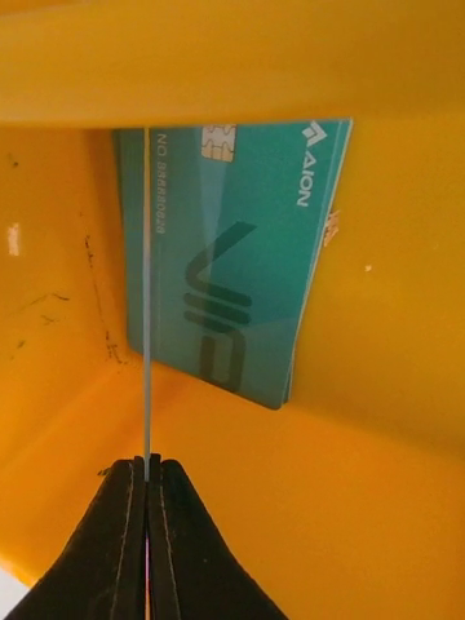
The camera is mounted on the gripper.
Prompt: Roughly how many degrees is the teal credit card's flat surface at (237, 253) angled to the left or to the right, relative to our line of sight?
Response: To the left by 26 deg.

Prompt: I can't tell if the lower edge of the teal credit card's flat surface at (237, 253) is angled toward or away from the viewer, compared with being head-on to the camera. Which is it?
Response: Away from the viewer.

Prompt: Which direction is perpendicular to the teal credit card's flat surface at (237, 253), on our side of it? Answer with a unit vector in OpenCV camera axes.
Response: (-0.41, 0.50, -0.77)

